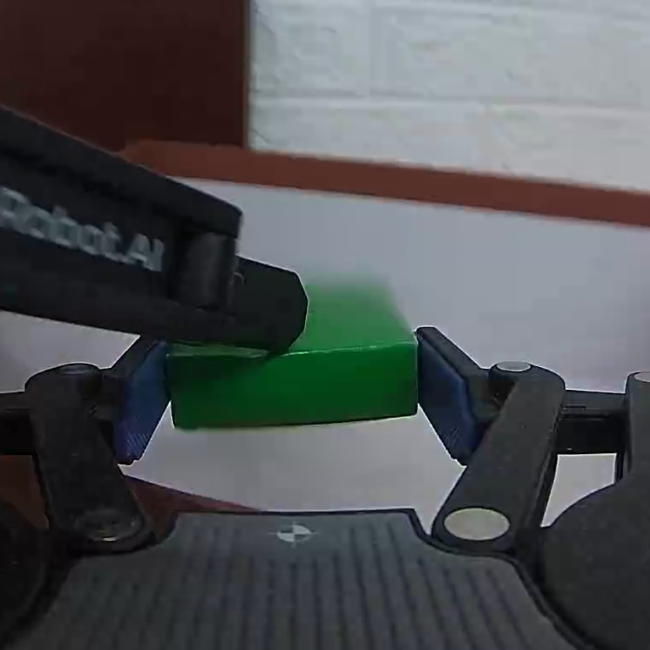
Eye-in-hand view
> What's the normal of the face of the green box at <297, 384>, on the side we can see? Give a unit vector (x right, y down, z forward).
(0.16, 0.30, -0.94)
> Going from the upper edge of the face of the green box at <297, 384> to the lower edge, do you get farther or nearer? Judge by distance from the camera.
farther
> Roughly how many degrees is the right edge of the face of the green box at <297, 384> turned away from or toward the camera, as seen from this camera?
away from the camera by 7°
